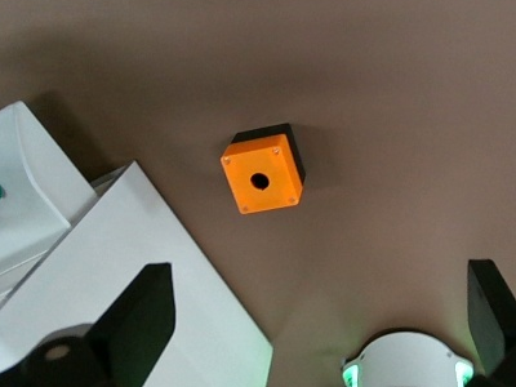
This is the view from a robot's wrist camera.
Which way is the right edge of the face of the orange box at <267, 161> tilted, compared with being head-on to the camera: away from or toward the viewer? Toward
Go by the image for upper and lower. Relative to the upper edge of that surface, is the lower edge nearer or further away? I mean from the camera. Further away
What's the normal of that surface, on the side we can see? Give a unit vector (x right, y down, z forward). x=-0.24, y=0.54, z=-0.81
